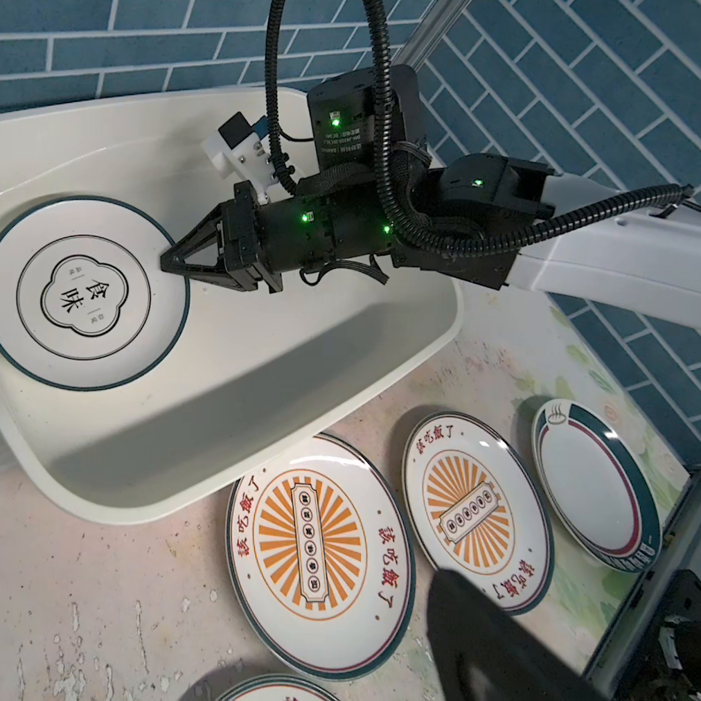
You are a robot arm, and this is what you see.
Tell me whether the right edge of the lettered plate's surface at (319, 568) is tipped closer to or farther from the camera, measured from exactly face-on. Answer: farther
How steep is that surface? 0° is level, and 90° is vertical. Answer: 1°
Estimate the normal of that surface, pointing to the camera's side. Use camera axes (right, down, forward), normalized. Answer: (0.58, -0.41, -0.71)
